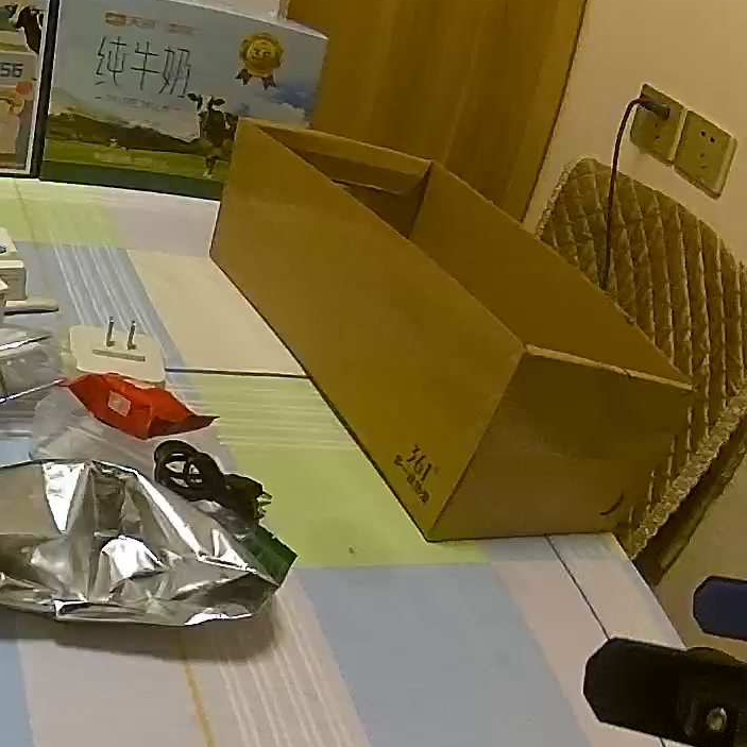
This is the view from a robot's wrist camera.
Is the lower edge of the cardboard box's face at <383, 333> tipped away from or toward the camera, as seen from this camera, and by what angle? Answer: toward the camera by 2°
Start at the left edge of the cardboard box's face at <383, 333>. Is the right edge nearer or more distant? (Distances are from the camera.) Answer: nearer
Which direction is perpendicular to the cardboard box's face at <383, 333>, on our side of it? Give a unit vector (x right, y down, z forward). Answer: (-0.78, 0.00, -0.63)
